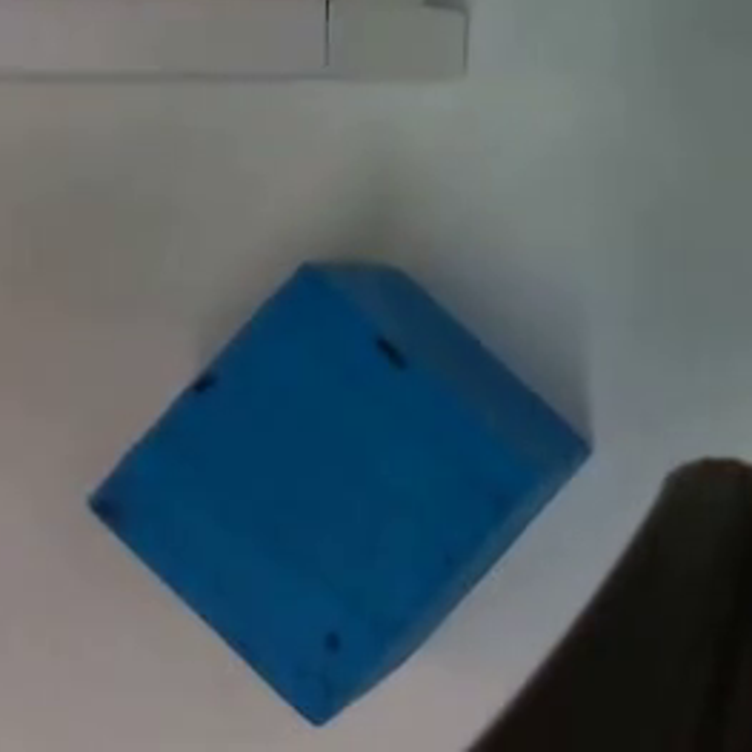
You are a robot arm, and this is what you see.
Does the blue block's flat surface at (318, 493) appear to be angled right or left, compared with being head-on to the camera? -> Left.
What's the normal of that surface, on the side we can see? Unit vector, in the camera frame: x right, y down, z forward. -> (-0.29, 0.04, -0.96)
